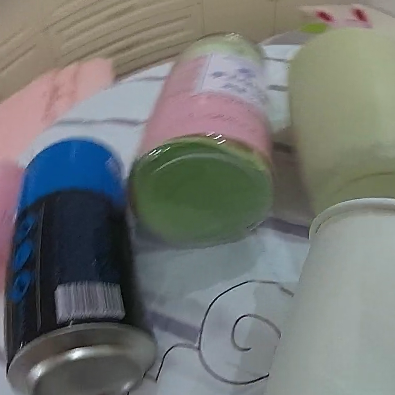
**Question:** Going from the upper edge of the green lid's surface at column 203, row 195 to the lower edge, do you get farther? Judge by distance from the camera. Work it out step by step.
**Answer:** Normal (right, down, forward): [-0.07, 0.66, -0.75]
Result: yes

